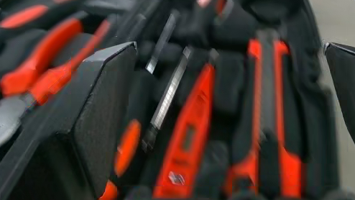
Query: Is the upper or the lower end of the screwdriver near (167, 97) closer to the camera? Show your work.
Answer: Ends: upper (190, 47); lower (143, 151)
Axis, lower to upper (right, down, forward): (0.31, -0.77, 0.56)
Result: the lower end
